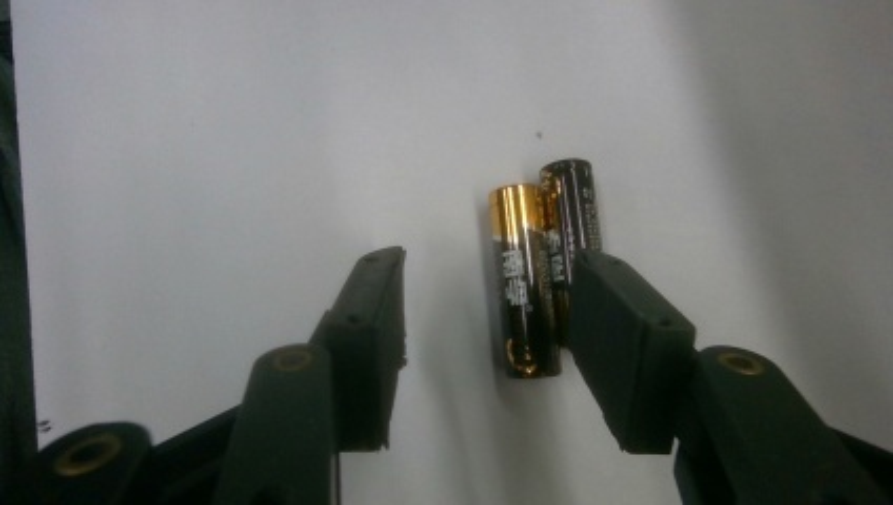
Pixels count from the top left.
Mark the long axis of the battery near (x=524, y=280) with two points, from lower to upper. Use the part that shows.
(x=533, y=377) and (x=514, y=185)

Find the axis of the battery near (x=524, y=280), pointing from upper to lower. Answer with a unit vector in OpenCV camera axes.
[0.08, 0.99, -0.09]

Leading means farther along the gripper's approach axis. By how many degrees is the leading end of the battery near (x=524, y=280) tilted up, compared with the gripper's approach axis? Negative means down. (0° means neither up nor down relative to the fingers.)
67

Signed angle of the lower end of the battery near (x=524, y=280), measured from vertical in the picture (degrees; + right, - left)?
6

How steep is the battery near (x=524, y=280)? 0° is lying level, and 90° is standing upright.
4 degrees

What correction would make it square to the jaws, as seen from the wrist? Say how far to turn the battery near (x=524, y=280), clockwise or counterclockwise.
turn it 5 degrees clockwise

